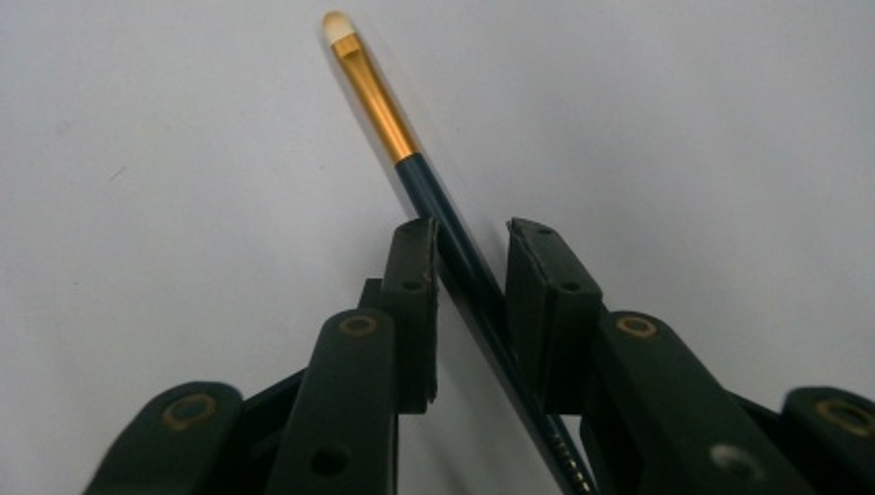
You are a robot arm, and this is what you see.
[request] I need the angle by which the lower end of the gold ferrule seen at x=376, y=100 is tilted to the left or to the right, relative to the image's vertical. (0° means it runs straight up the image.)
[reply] 28 deg right
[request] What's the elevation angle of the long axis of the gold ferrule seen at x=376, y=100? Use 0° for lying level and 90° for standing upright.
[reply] 0 deg
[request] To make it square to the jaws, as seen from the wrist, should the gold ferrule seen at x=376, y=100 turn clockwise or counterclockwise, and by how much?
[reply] turn it 30 deg CW
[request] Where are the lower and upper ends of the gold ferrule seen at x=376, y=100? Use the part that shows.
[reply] x=406, y=157 and x=342, y=38
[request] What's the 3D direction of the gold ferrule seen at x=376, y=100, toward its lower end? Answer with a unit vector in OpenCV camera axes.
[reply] (0.47, 0.88, -0.07)
